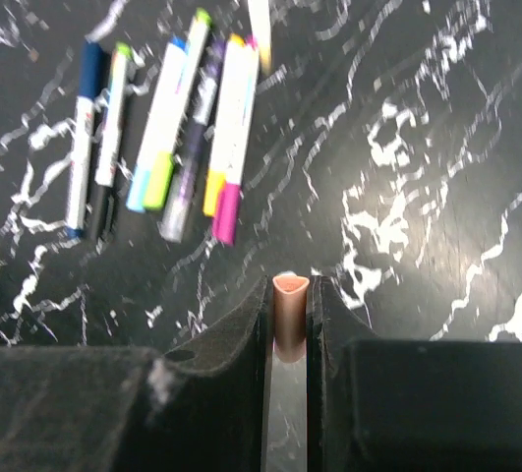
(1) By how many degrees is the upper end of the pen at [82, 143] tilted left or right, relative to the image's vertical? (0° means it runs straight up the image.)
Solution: Right by 5°.
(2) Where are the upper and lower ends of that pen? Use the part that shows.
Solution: [92, 42] and [73, 238]
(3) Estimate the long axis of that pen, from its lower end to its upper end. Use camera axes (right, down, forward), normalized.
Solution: x=0.09, y=-1.00, z=-0.01
